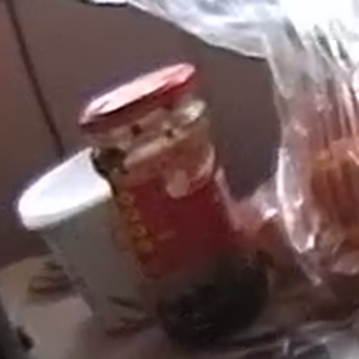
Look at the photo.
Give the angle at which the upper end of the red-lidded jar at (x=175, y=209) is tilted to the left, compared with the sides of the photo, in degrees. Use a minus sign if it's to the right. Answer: 21
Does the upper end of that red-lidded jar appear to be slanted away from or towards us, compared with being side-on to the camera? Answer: towards
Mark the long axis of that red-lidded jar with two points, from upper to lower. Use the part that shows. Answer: (x=129, y=81) and (x=227, y=337)
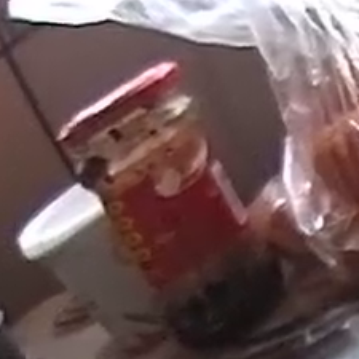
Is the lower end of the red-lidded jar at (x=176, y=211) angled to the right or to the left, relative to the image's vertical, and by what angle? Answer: right by 29°
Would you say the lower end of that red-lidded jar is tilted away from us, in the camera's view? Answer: yes
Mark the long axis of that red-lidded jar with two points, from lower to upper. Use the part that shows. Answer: (x=245, y=332) and (x=112, y=91)
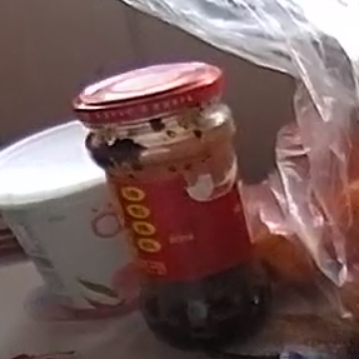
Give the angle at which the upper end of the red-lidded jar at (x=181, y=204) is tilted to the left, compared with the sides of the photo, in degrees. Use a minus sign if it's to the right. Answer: 16
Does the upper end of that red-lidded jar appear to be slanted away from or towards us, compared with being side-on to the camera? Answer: towards
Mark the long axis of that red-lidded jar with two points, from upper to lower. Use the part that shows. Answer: (x=140, y=68) and (x=219, y=344)
